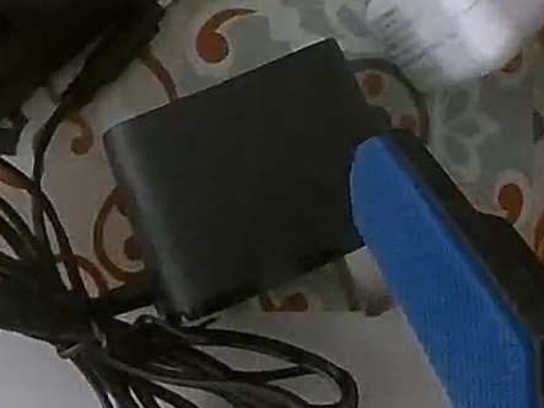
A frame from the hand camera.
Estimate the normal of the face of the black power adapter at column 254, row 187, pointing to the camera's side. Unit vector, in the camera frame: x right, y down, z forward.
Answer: [0.20, -0.04, -0.98]
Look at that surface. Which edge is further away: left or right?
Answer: Right
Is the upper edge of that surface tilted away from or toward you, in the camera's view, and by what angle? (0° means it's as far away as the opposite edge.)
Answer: 3 degrees away
